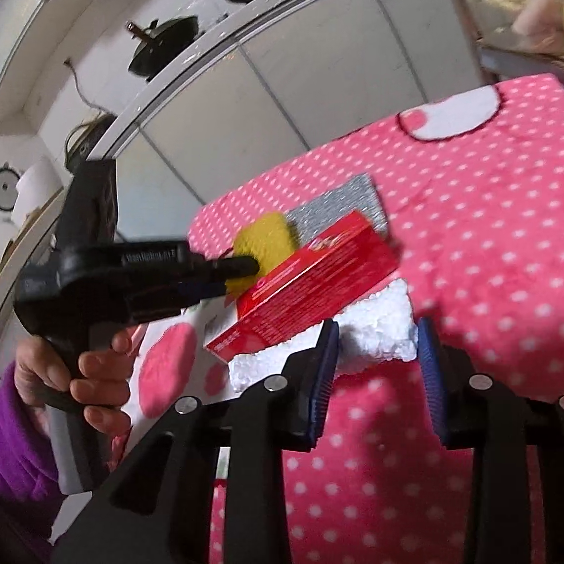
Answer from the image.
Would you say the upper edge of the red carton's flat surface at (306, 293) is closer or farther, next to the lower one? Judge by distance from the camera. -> Closer
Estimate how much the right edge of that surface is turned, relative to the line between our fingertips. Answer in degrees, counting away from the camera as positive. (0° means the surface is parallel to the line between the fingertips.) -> 22
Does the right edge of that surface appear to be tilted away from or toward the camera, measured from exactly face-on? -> Away
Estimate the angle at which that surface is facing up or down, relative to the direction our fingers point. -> Down by 11 degrees
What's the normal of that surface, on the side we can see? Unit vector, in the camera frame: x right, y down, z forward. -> x=0.12, y=0.50, z=-0.86
